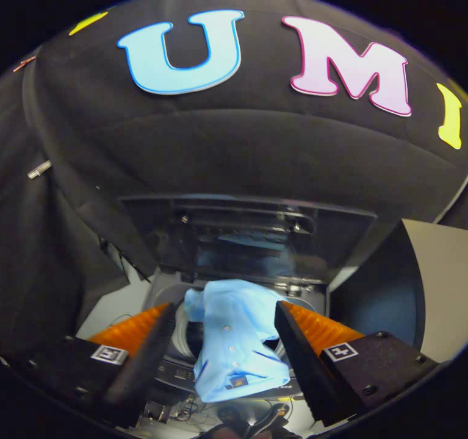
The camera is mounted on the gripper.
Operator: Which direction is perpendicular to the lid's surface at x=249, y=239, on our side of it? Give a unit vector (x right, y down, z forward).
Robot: (-0.16, 0.68, -0.71)
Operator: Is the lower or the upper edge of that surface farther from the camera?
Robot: Lower
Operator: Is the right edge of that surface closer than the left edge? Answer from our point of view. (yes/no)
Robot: Yes
